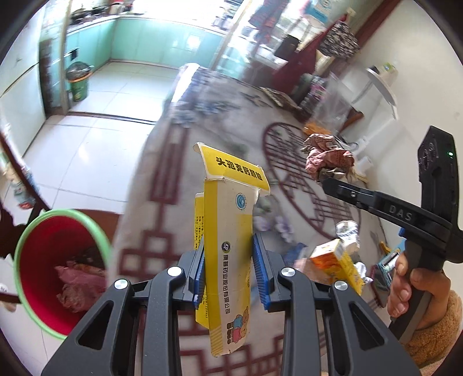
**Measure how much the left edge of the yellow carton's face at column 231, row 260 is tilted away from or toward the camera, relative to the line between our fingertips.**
41 deg toward the camera

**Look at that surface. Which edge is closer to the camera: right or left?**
the left edge

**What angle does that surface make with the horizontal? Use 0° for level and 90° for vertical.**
25 deg

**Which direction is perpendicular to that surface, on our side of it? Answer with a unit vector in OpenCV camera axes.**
(0.67, -0.18, -0.72)

